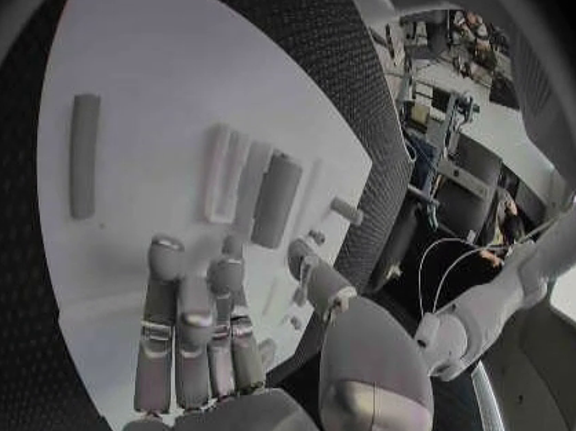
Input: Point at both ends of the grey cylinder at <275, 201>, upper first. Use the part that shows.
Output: <289, 157> and <262, 245>
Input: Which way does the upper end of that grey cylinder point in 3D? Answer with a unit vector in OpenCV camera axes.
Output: x=0.37, y=-0.90, z=-0.24
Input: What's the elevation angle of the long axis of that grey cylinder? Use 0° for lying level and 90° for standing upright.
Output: 3°
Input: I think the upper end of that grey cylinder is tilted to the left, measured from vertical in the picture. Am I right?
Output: No
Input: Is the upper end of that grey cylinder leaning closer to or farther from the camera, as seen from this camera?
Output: Closer
